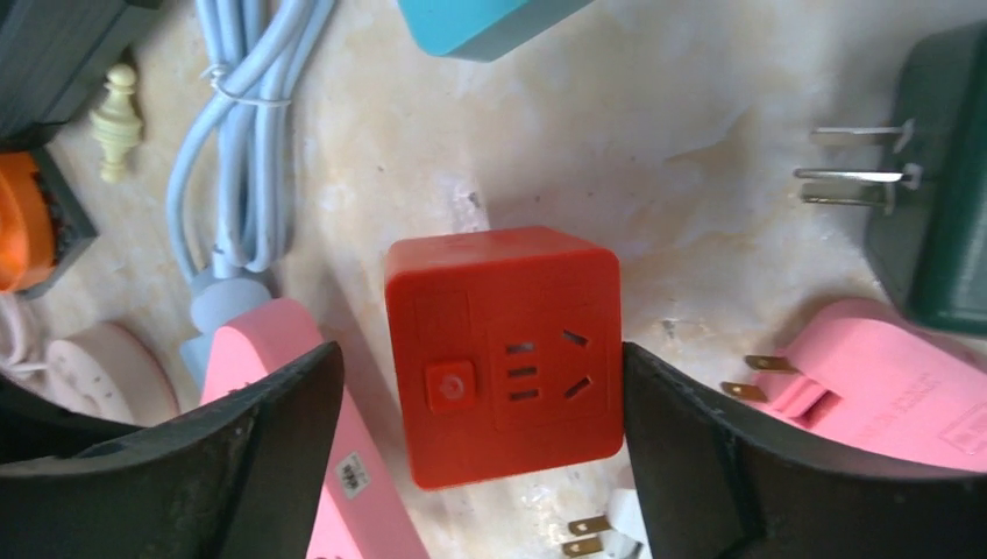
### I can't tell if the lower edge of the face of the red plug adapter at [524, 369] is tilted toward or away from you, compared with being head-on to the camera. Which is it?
away

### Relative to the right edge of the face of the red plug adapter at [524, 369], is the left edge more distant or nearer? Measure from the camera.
nearer

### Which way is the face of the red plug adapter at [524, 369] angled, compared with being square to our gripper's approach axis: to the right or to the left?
right

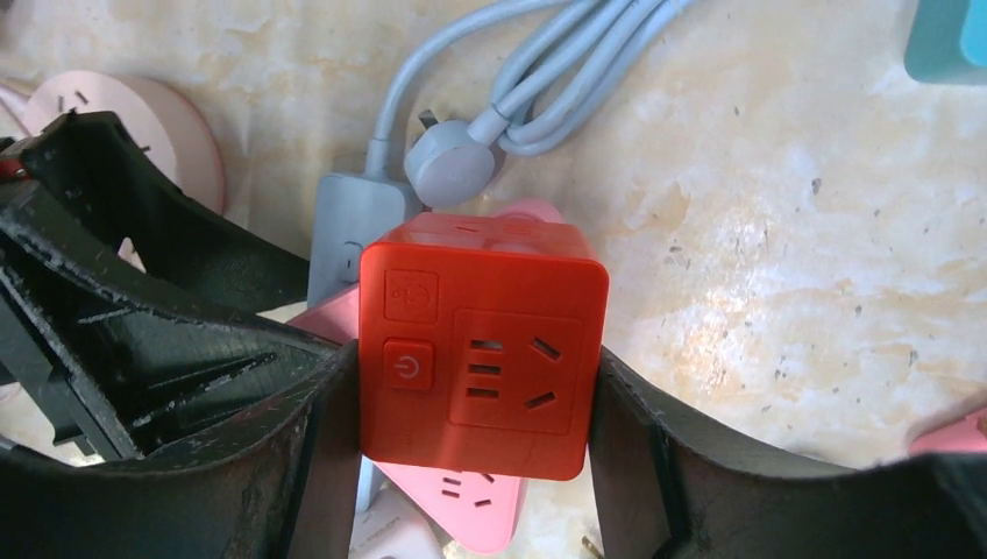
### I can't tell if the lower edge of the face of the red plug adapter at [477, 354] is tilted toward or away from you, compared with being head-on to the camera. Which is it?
away

